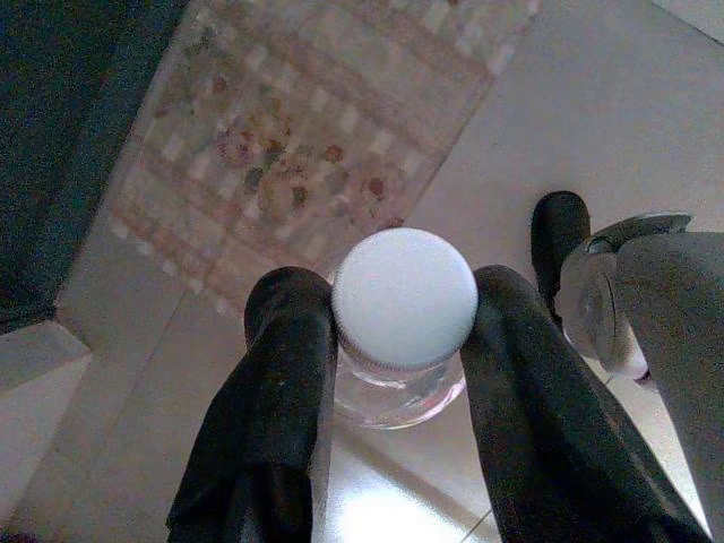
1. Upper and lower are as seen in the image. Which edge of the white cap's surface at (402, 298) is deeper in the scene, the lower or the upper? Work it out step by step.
Normal (right, down, forward): [0.02, -0.23, -0.97]
Result: Upper.
